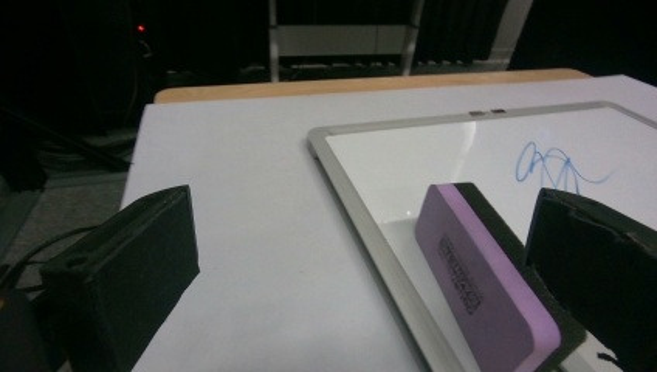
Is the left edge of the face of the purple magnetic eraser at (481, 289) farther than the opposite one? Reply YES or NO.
YES

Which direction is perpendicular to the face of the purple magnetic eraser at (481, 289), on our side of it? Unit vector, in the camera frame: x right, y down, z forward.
(-0.98, 0.04, -0.21)

